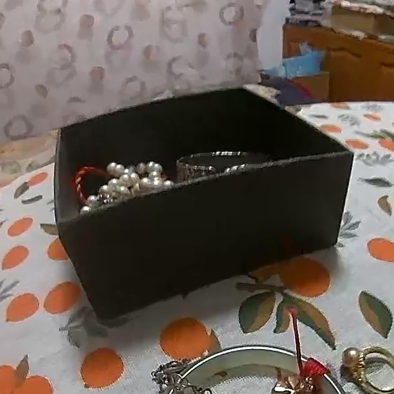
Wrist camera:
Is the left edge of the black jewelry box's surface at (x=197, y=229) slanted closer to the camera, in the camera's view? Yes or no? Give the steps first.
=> Normal (right, down, forward): [0.32, 0.48, -0.82]
Result: yes
